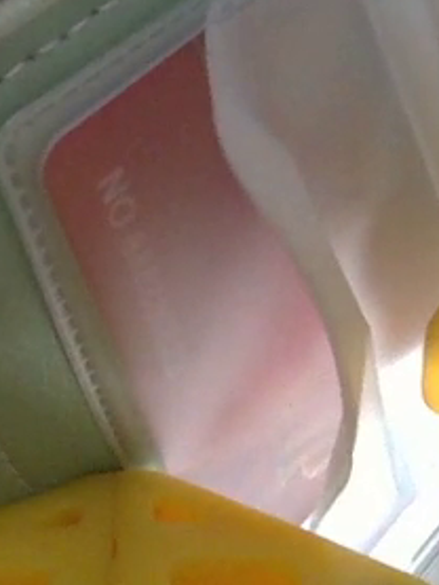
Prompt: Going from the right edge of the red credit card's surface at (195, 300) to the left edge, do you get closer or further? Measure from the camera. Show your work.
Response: Normal (right, down, forward): [0.72, 0.44, -0.53]
Result: Closer.

